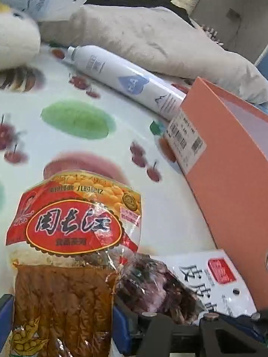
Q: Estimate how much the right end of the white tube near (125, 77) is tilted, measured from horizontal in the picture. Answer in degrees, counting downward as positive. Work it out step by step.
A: Ends: right (178, 111); left (68, 48)
Result: 30
